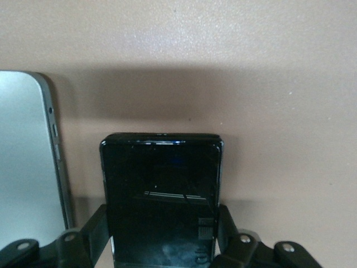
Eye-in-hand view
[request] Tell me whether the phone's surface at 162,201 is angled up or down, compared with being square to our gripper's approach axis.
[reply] Down
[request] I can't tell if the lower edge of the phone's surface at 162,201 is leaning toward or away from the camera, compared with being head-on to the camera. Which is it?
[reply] Away from the camera
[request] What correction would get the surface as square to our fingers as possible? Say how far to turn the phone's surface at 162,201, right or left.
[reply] Turn it right by 3 degrees
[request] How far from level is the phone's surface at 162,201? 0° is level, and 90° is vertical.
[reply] 2 degrees
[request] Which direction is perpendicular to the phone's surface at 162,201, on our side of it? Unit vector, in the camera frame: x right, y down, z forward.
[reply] (-0.05, 0.28, -0.96)
